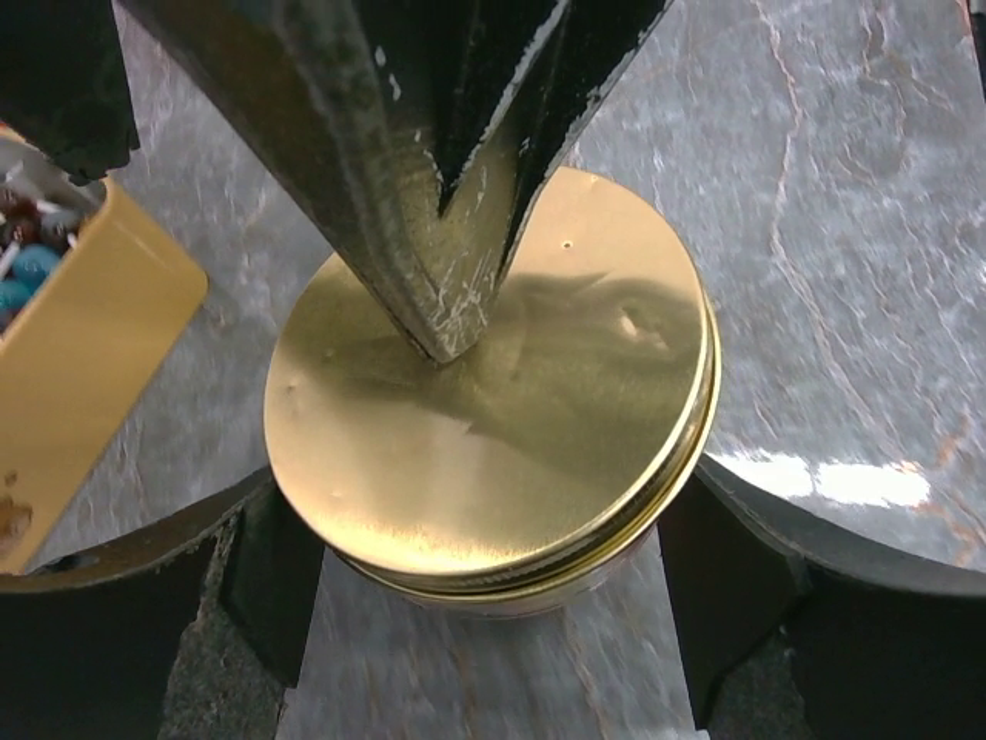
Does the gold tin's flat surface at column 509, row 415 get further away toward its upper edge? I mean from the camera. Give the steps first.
Normal (right, down, forward): [-0.26, -0.47, -0.84]
Result: Yes.
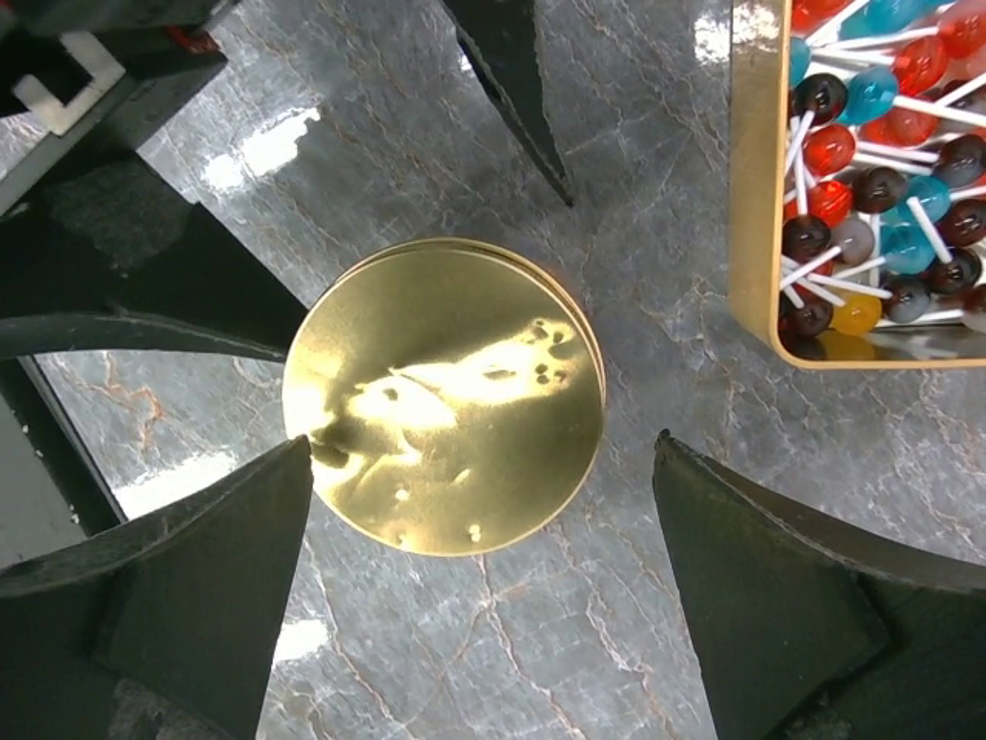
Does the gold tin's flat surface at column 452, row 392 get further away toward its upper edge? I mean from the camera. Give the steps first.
Normal (right, down, forward): [-0.07, 0.22, -0.97]
Result: No.
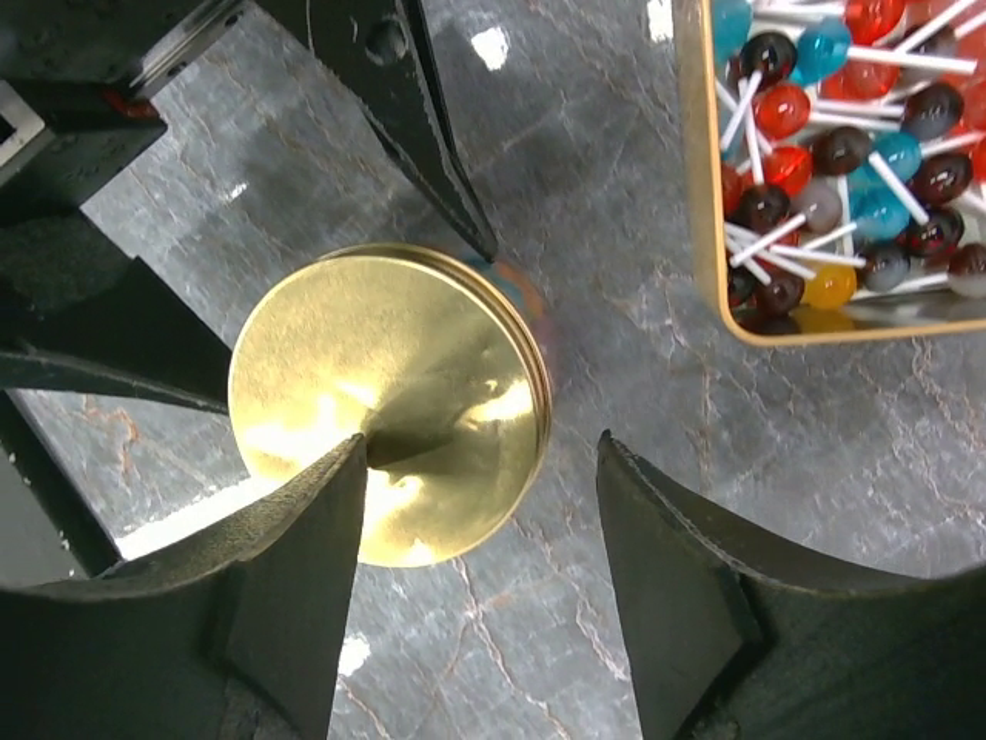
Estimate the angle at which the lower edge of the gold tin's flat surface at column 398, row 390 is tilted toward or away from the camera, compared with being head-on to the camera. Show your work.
Normal (right, down, forward): [-0.19, 0.22, -0.96]
Result: 16° away.
